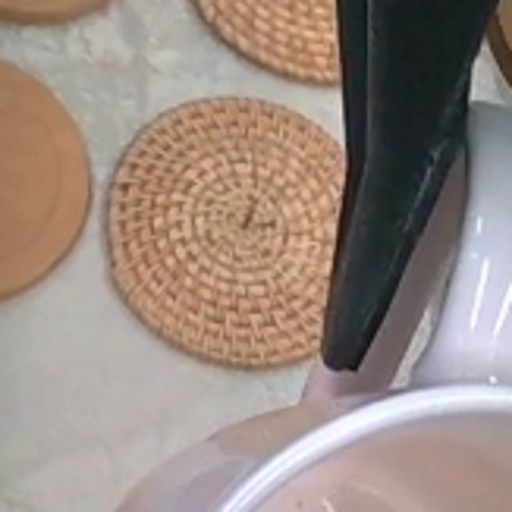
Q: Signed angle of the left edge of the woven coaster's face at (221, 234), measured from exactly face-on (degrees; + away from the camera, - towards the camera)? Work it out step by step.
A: Normal (right, down, forward): [0.26, -0.37, -0.89]
Result: -15
